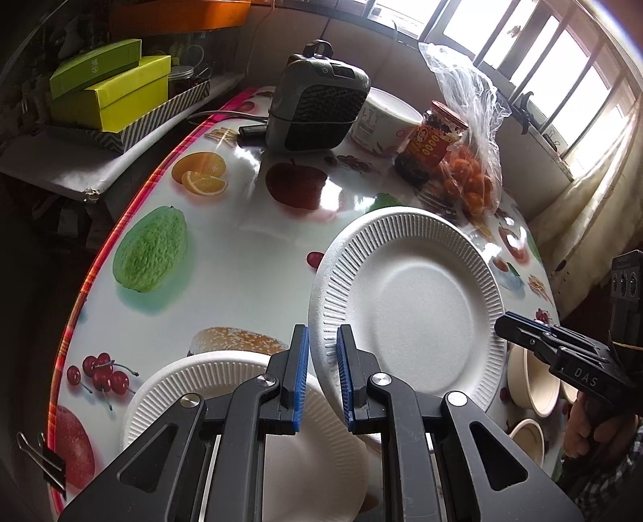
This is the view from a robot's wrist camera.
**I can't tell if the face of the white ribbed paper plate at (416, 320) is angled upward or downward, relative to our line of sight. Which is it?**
upward

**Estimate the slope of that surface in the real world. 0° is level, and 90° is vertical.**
8°

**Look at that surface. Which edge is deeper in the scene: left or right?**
the right edge

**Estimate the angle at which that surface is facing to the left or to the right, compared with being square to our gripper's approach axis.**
19° to the right

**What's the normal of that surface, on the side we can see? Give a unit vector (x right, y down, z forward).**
[0.29, -0.39, -0.88]

